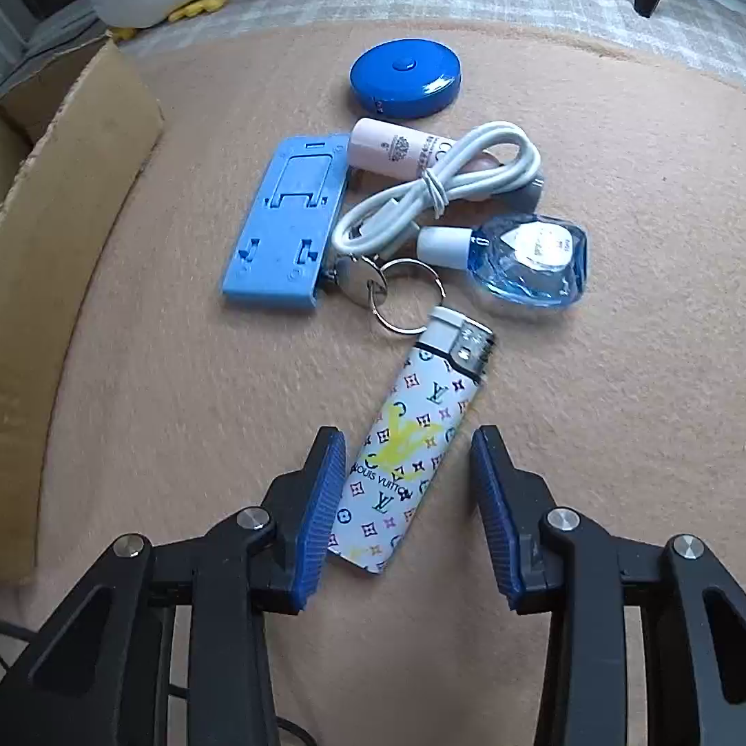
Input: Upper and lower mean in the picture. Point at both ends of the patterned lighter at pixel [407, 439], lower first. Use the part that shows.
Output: [348, 561] and [463, 314]
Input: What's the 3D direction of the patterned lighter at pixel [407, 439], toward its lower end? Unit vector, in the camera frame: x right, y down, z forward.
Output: x=-0.43, y=0.89, z=-0.12
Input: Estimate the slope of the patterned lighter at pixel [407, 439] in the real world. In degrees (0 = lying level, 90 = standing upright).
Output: 0 degrees.
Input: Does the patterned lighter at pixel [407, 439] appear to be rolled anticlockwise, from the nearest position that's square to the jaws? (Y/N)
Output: N
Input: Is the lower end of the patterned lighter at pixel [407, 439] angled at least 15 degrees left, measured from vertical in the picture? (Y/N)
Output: Y
